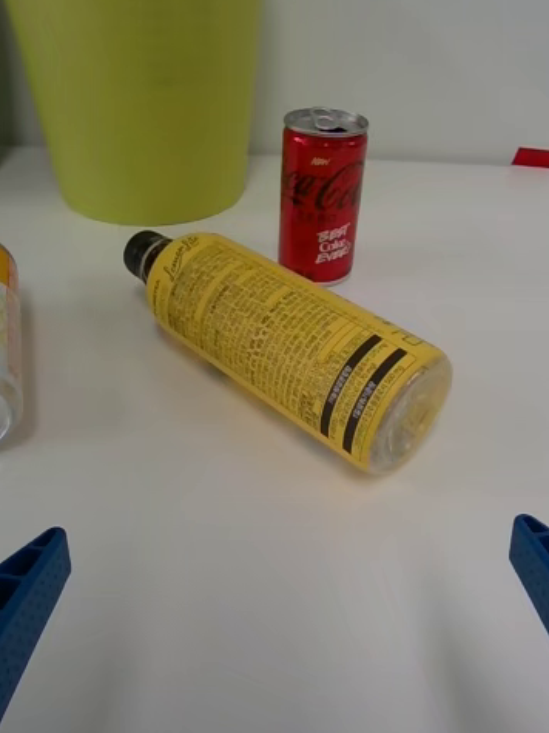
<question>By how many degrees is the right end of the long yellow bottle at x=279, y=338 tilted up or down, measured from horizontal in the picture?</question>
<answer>Down by 31 degrees.</answer>
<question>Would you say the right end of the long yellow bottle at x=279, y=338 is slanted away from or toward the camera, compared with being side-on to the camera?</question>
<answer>Toward.</answer>
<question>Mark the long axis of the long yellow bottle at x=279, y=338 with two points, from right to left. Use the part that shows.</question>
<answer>x=429, y=428 and x=126, y=246</answer>
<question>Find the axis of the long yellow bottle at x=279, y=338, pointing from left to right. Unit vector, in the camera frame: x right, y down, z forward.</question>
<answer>x=0.71, y=0.45, z=-0.54</answer>
